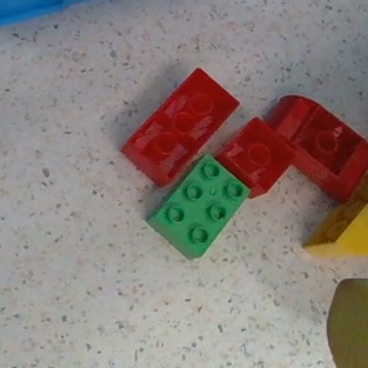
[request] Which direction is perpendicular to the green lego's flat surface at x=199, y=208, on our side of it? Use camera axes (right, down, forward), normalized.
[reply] [0.31, -0.19, -0.93]
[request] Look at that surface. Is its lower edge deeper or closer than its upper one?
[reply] closer
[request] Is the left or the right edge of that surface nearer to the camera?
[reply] left
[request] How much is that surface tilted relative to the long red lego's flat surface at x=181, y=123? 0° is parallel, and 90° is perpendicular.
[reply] 6 degrees
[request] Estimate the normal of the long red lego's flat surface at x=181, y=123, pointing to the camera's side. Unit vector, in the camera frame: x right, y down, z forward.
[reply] [0.35, -0.08, -0.93]
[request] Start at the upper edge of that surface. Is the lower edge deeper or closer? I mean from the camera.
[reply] closer
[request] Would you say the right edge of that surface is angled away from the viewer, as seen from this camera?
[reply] yes
